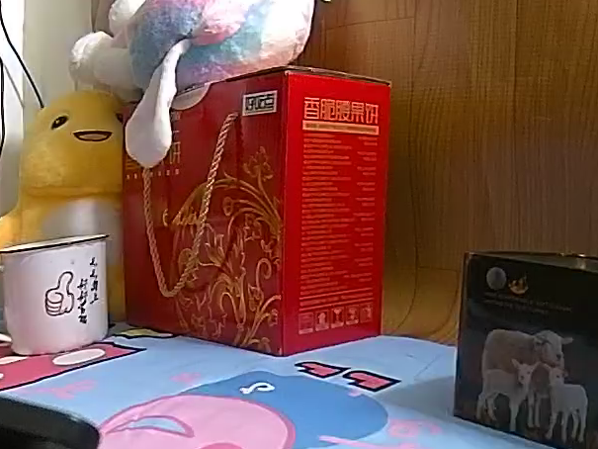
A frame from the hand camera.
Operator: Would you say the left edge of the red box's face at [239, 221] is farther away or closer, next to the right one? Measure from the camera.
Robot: farther away
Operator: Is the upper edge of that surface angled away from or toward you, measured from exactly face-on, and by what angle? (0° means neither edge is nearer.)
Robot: 4° toward me
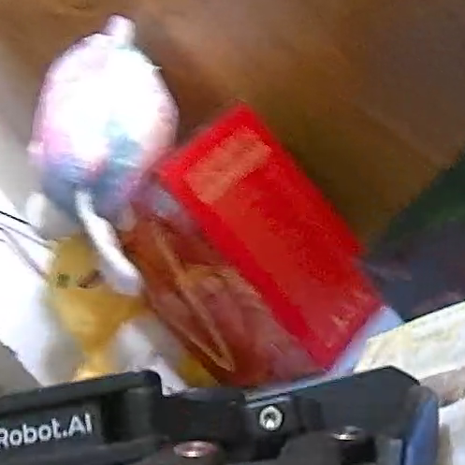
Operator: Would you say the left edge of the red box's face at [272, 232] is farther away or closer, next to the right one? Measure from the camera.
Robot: closer
